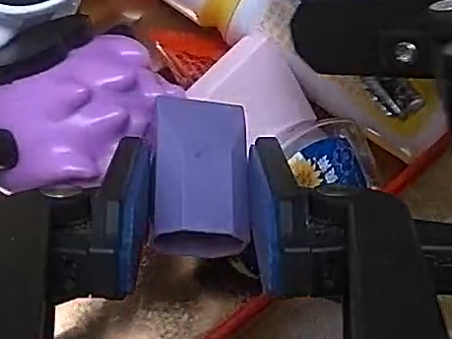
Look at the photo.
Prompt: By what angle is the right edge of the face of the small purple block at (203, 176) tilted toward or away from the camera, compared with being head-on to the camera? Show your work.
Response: Normal (right, down, forward): x=0.17, y=-0.46, z=-0.87
Result: 9° away from the camera

